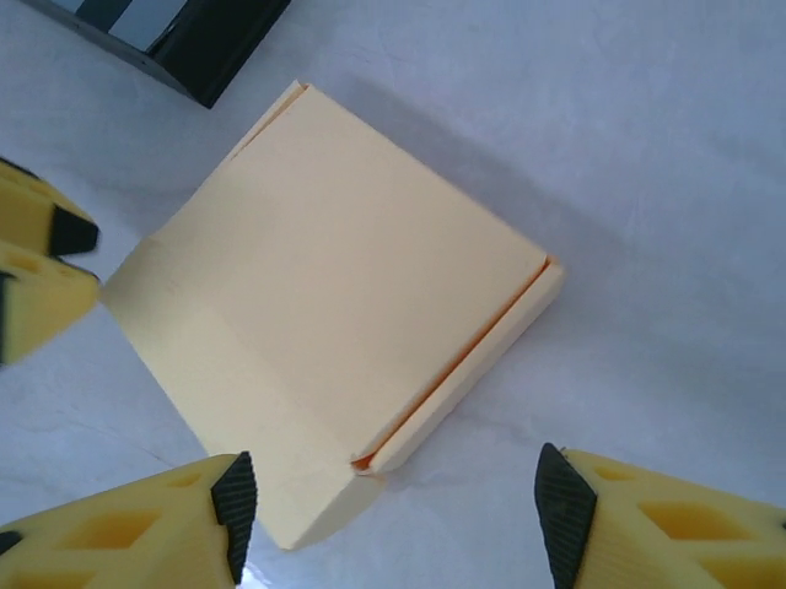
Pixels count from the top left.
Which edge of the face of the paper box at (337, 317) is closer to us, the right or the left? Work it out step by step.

Normal (right, down, forward): x=-0.24, y=-0.31, z=-0.92
Result: Right.

